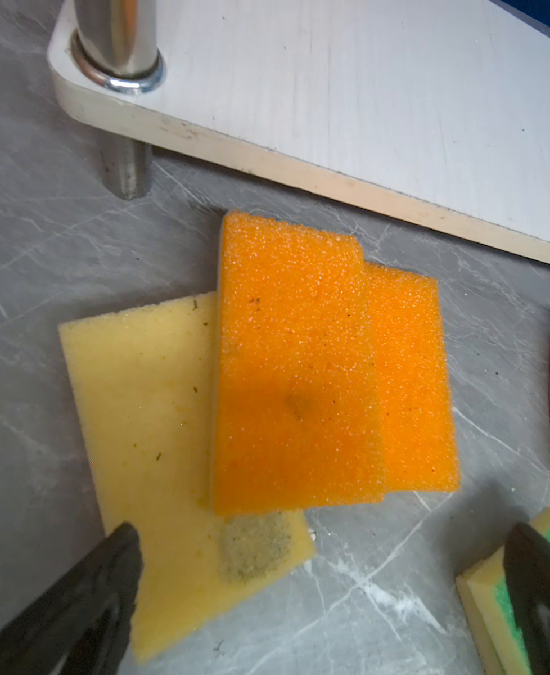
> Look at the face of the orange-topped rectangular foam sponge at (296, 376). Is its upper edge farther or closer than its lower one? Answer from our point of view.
Farther.
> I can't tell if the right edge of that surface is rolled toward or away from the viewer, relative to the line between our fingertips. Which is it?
Away from the viewer.
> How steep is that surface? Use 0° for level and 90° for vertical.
0 deg.
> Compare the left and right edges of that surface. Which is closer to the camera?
The left edge.
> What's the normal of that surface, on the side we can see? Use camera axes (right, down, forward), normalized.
x=0.28, y=-0.32, z=-0.91
